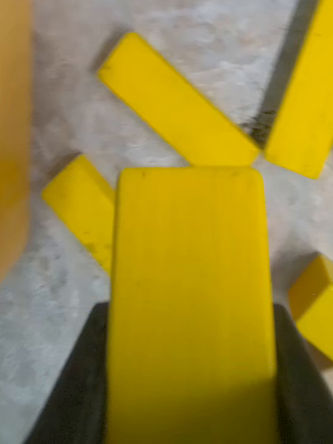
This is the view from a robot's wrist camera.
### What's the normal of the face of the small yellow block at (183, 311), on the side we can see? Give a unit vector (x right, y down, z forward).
(-0.09, -0.01, -1.00)

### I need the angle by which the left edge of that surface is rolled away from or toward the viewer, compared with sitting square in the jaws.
3 degrees away.

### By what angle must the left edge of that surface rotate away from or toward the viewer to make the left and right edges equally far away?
Turn it 3 degrees toward the viewer.

